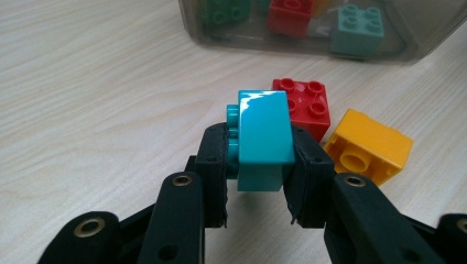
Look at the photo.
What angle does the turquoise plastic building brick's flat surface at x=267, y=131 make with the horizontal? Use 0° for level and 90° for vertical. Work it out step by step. Normal (right, down, forward): [0.01, -0.49, -0.87]
Up: [0.03, -0.56, -0.83]
Result: 5°.
